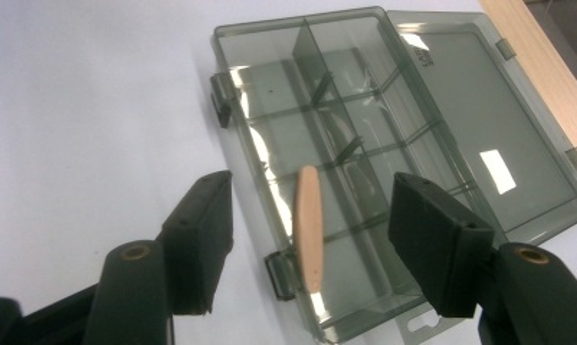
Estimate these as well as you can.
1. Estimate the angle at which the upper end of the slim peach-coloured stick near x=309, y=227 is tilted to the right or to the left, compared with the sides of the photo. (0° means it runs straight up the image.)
To the left by 3°.
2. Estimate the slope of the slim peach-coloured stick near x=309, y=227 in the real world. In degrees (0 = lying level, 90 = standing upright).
9°.
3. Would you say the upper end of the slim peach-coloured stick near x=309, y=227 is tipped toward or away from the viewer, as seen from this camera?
Away from the viewer.
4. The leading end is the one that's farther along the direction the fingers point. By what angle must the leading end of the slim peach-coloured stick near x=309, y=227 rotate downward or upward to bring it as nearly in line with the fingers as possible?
Turn it downward by 44°.
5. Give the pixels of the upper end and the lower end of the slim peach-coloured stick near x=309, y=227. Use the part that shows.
x=305, y=166 and x=312, y=292
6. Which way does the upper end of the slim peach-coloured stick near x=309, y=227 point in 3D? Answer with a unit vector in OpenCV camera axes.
x=-0.02, y=-0.89, z=0.46
